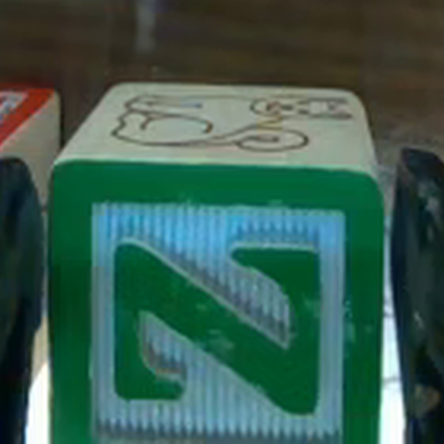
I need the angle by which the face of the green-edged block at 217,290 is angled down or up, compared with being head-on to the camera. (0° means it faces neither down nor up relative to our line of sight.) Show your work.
Normal (right, down, forward): [0.03, 0.31, -0.95]
Result: Down by 21°.

